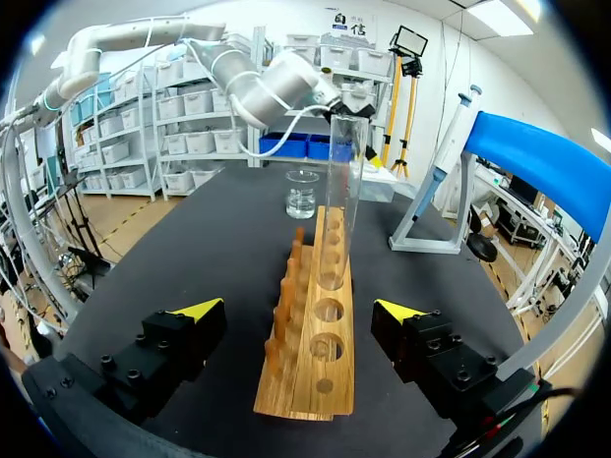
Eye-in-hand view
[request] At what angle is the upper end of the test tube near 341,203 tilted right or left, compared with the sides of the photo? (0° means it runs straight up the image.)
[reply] 7 degrees right.
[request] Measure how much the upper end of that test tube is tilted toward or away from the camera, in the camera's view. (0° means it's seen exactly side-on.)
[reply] 25 degrees toward the camera.
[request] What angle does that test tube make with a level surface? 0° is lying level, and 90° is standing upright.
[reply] 86 degrees.
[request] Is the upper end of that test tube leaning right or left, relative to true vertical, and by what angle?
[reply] 2 degrees left.
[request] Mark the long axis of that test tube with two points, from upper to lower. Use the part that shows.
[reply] 350,116 and 328,289
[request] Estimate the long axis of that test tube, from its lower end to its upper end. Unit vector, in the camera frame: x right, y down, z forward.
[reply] [0.05, -0.87, -0.49]
